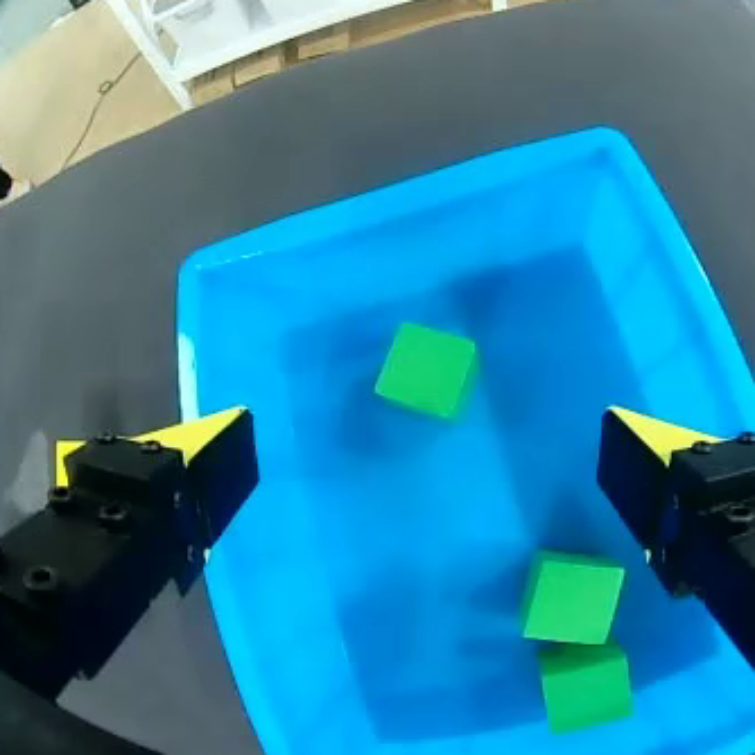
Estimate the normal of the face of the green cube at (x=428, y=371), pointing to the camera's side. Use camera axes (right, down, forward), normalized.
x=-0.24, y=-0.21, z=-0.95

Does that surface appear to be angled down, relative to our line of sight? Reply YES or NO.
NO

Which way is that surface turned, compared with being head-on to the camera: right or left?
Left

